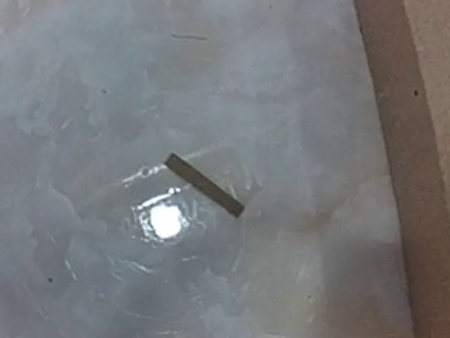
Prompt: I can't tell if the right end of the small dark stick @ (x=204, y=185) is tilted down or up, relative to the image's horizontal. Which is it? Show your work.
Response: Ends: right (x=241, y=212); left (x=167, y=157)
Result: down

